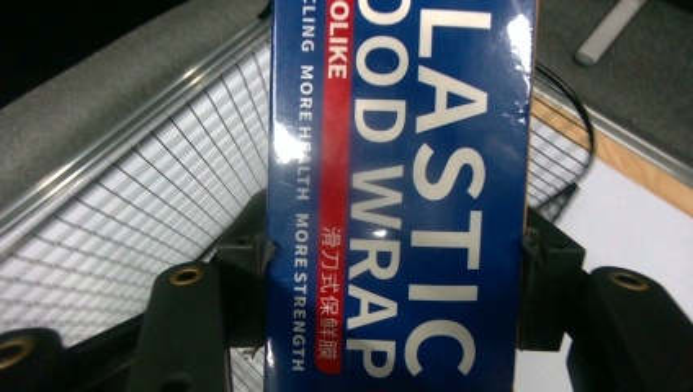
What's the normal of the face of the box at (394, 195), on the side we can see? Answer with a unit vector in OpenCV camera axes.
[0.01, 0.11, -0.99]
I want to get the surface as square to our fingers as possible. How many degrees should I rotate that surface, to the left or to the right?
0 degrees.
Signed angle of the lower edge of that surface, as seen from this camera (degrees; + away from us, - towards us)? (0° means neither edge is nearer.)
6
